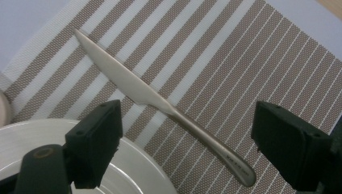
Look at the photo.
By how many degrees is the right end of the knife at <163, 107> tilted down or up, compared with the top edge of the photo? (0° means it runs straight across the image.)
37 degrees down

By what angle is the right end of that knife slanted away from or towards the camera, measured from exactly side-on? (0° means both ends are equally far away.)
0 degrees

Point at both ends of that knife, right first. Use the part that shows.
<258, 177> and <69, 36>

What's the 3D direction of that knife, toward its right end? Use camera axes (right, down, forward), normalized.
[0.80, 0.59, 0.00]

